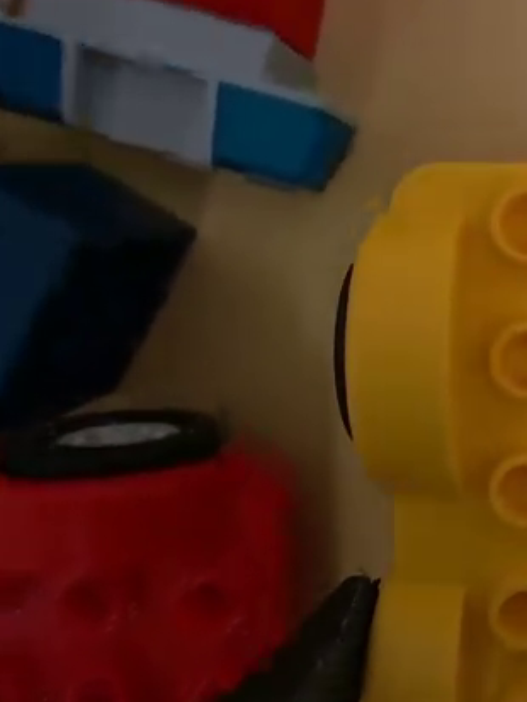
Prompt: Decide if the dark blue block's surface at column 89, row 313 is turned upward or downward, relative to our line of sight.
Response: Downward

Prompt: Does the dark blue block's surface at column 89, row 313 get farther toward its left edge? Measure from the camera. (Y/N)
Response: N

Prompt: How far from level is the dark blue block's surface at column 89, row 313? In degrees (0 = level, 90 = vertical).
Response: 85°

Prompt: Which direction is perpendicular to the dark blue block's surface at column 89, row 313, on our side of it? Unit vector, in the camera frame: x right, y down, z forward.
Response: [0.85, 0.49, -0.20]

